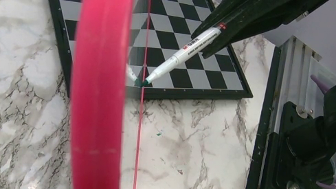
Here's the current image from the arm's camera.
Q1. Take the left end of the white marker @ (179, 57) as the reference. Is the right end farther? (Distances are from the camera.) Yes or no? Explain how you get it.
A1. Ends: right (220, 28); left (142, 84)
Axis, left to right (right, down, forward): [0.76, -0.54, 0.35]
Result: yes

